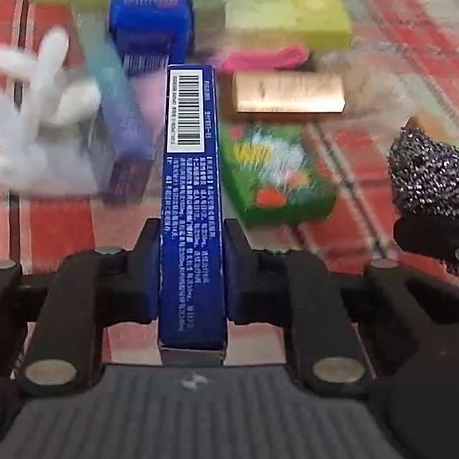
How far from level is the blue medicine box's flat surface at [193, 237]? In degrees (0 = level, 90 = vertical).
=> 12°
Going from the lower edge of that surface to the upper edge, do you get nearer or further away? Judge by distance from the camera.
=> further away
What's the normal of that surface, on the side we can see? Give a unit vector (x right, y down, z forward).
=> (0.05, -0.51, -0.86)
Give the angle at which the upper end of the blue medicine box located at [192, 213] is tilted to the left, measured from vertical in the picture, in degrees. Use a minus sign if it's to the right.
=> 1
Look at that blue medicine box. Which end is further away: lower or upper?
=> the upper end
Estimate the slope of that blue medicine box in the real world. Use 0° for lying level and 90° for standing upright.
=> 3°
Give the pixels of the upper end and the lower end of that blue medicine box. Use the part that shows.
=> [190, 63] and [193, 361]
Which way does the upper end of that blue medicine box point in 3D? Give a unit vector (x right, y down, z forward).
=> (-0.05, -0.86, 0.51)
